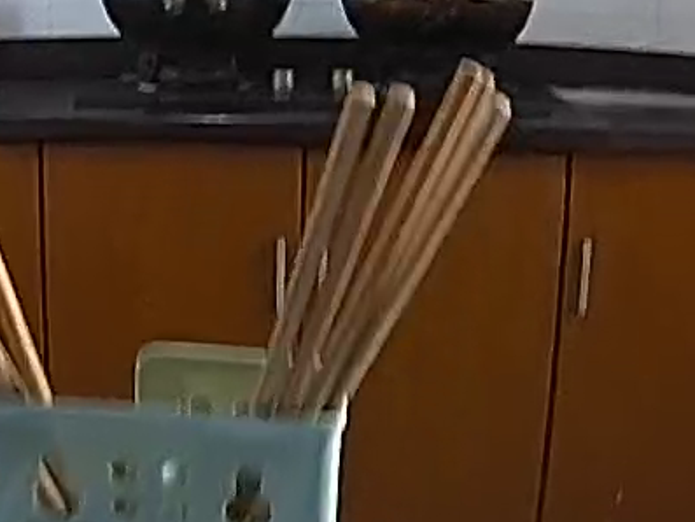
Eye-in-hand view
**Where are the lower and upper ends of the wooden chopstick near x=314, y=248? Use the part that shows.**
x=262, y=413 and x=365, y=84

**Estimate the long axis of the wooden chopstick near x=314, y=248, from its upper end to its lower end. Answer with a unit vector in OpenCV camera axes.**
(-0.27, 0.80, 0.53)

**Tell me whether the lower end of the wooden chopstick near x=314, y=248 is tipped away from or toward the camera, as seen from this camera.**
away from the camera

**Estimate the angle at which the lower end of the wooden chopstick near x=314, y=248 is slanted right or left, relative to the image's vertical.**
17 deg left

